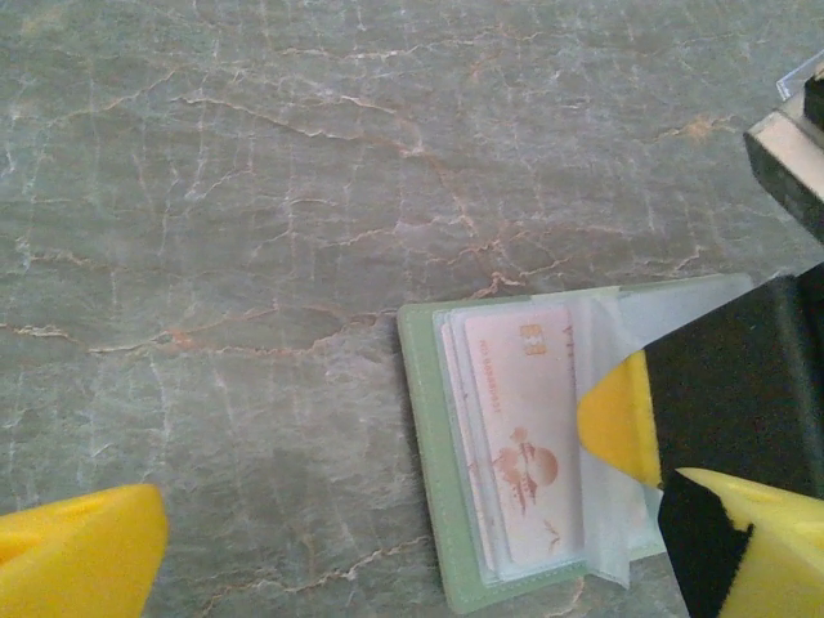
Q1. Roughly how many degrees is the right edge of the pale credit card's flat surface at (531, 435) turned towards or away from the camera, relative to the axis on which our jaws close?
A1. 17 degrees away

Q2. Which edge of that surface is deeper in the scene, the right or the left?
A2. right

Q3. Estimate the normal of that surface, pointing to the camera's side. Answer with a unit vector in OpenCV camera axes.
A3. x=0.28, y=-0.30, z=-0.91

